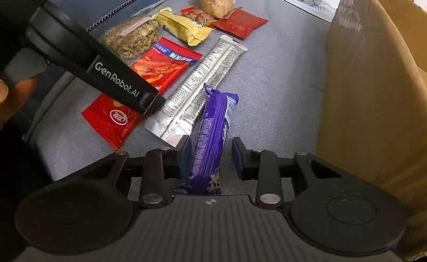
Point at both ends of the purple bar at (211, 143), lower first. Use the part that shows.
(199, 199) and (222, 87)
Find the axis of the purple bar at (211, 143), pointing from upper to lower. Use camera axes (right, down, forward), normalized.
(-0.17, 0.85, -0.49)
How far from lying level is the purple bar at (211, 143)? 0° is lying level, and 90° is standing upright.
3°
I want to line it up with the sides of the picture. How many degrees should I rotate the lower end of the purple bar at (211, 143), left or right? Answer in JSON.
{"turn": "right", "degrees": 12}
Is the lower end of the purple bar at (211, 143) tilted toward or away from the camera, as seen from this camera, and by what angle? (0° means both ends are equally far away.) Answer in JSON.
{"direction": "toward", "degrees": 28}
